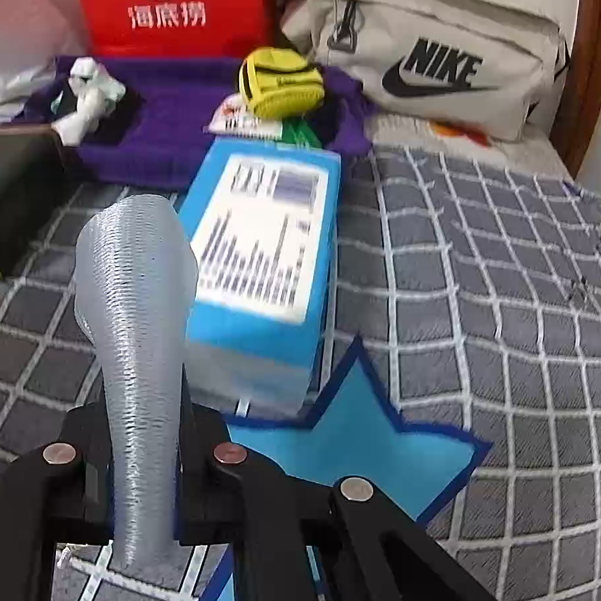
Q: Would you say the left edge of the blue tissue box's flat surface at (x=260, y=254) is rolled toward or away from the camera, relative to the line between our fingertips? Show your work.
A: Normal (right, down, forward): x=0.14, y=-0.57, z=-0.81
Line between the fingertips: x=0.93, y=-0.01, z=0.37
Result: Away from the camera
